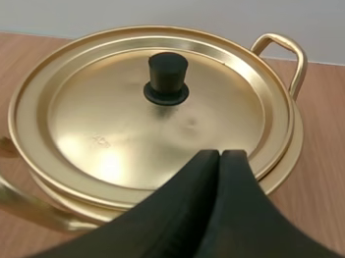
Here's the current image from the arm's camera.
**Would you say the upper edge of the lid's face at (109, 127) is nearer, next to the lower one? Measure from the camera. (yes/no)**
No.

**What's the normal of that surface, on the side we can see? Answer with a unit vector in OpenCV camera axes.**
x=0.06, y=-0.72, z=-0.69

